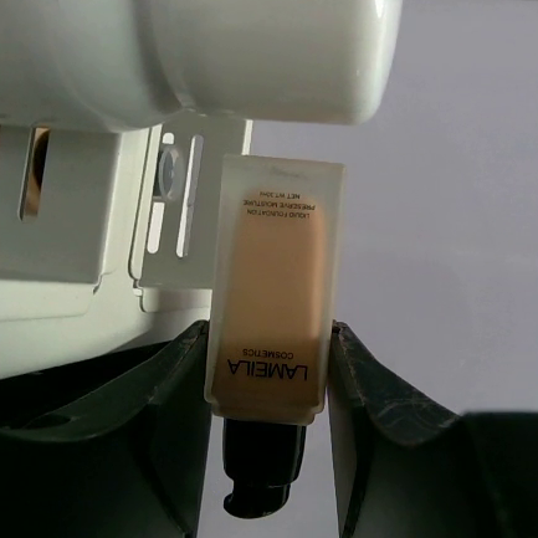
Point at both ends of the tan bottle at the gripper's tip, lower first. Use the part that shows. (260, 421) and (280, 158)
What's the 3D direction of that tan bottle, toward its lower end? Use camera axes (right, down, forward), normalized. (-0.07, 1.00, -0.01)
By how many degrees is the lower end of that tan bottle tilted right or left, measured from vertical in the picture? 4° left.
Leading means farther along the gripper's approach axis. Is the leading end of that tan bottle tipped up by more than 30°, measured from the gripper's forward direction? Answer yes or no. Yes.
